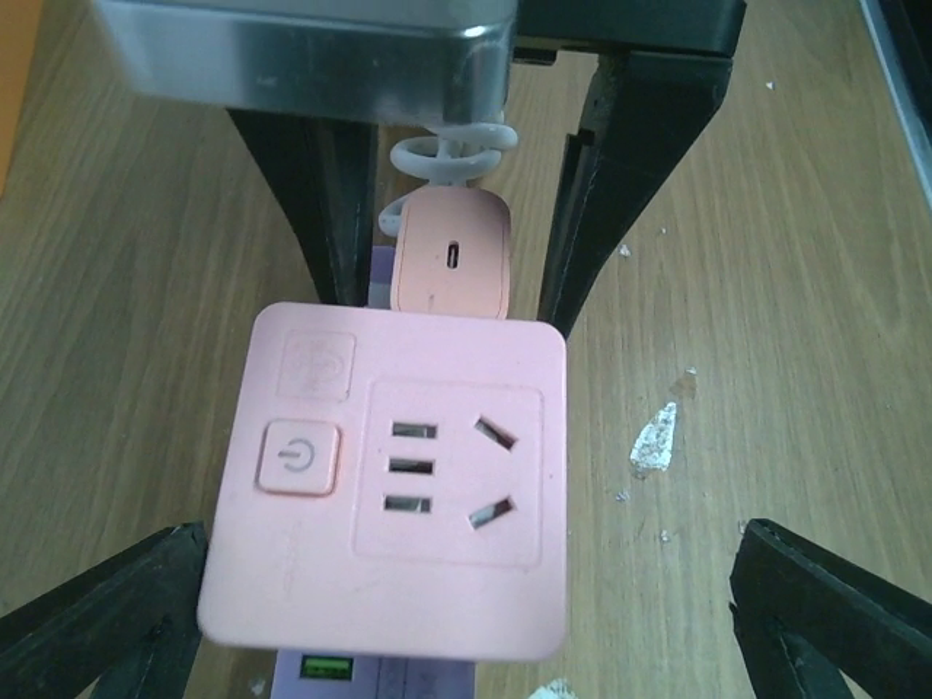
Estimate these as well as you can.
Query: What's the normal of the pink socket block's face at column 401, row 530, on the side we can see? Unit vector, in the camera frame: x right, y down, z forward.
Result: (0.06, -0.37, -0.93)
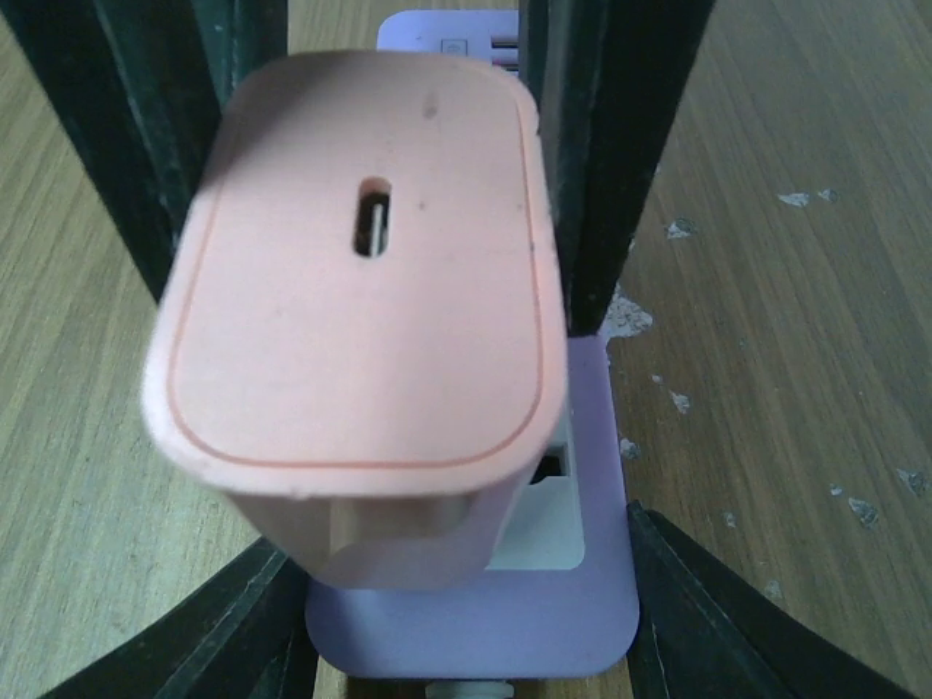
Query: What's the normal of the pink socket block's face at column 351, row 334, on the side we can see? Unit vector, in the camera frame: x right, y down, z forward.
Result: (0.05, -0.51, -0.86)
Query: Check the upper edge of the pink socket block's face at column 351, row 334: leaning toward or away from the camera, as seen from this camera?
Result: away
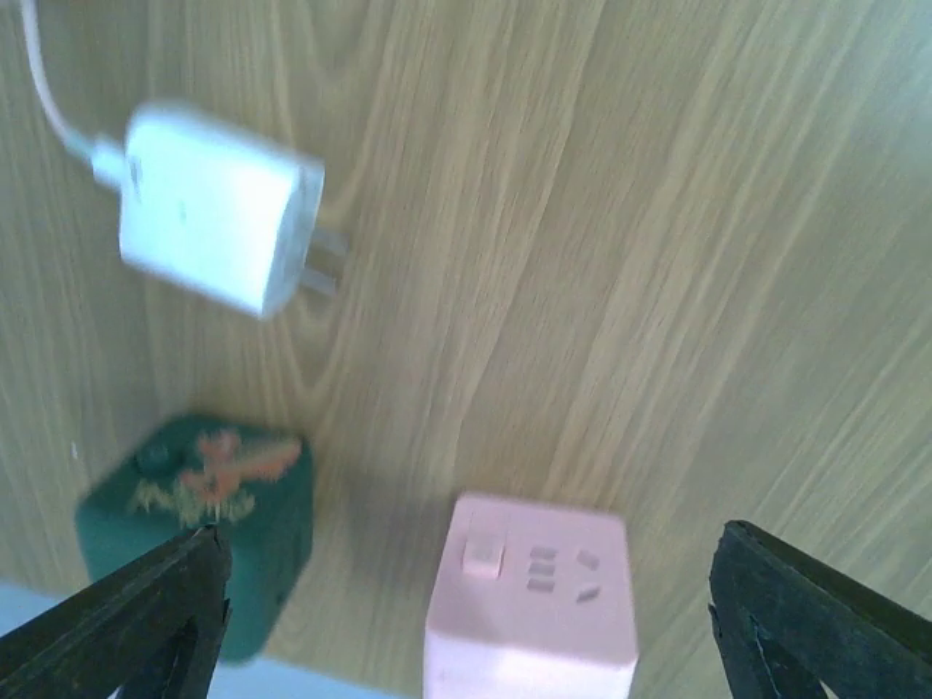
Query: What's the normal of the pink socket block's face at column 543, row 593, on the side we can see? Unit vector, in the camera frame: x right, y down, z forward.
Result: (0.06, -0.89, -0.45)
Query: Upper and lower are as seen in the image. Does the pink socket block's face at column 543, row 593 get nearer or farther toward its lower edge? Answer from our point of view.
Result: nearer
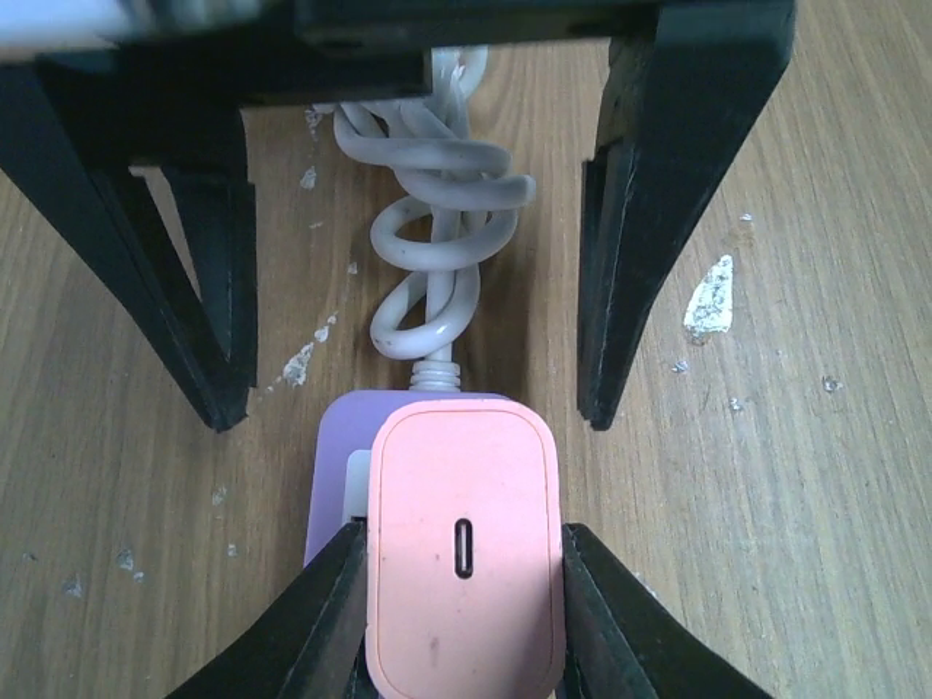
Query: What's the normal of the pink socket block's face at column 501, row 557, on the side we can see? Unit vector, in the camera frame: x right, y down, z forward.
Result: (-0.03, -0.30, -0.95)
